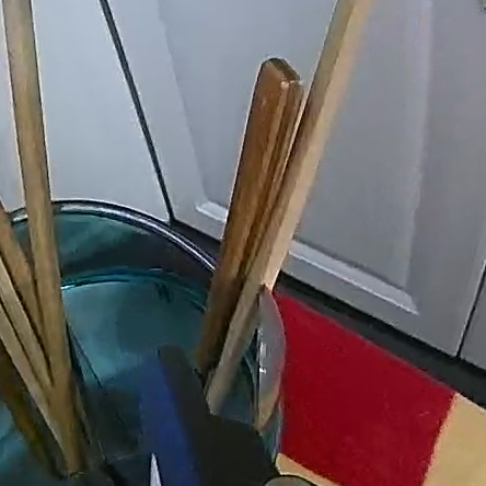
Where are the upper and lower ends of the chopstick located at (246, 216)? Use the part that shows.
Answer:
(286, 61) and (199, 370)
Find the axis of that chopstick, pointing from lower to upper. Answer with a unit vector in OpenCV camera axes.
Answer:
[0.20, -0.69, -0.70]
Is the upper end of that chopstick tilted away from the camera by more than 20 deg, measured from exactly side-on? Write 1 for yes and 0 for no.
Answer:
0
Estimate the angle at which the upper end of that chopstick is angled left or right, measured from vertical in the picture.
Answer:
16 deg right
